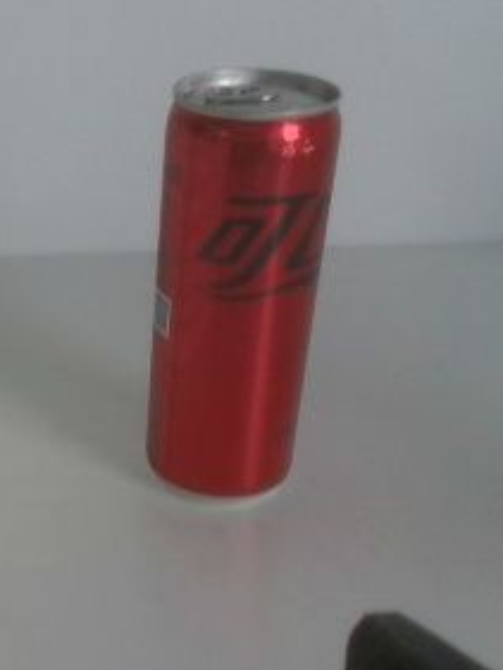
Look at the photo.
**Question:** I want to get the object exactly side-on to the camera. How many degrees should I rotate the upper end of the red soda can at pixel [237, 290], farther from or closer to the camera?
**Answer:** turn it 27° farther from the camera

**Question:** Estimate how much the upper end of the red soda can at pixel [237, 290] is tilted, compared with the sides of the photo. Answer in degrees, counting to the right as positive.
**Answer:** 6

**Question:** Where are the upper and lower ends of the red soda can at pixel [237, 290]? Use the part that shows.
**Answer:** [259, 71] and [217, 496]

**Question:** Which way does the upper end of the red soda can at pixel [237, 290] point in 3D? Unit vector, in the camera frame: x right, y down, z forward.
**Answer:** x=0.08, y=-0.87, z=-0.48

